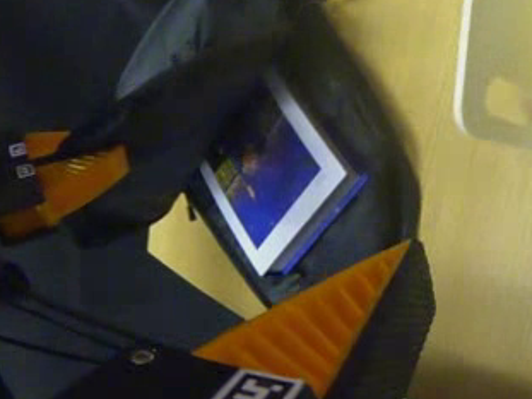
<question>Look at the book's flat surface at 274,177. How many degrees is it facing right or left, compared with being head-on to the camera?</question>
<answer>51° left</answer>
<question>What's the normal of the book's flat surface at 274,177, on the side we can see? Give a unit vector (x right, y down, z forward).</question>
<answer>[-0.78, 0.02, -0.62]</answer>
